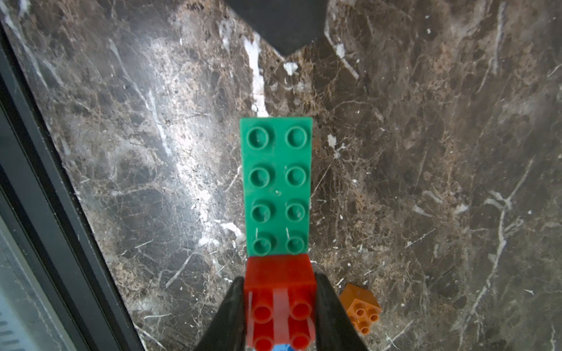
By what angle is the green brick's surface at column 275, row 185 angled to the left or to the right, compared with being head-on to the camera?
4 deg right
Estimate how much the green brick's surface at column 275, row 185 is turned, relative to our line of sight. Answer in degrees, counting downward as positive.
17
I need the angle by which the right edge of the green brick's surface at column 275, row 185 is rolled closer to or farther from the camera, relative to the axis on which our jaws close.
5 deg farther
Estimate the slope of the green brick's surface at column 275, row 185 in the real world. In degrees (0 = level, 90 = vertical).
1 deg
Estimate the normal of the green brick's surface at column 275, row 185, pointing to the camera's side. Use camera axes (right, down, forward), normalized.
[0.09, 0.25, -0.96]
